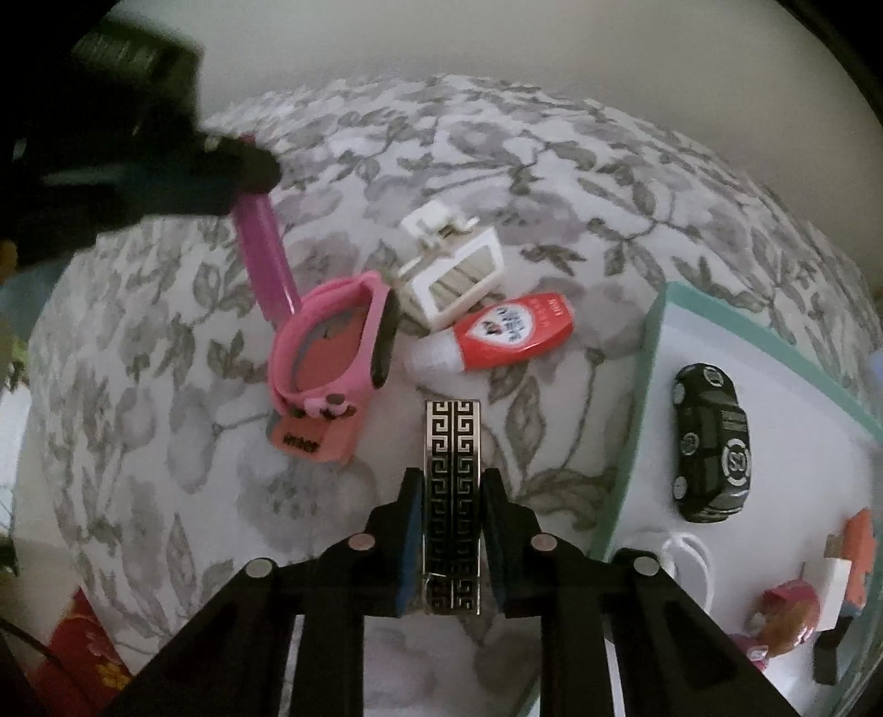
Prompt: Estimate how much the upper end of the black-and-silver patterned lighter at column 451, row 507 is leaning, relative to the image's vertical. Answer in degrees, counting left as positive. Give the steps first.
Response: Ends: upper column 452, row 399; lower column 450, row 615
Result: -1

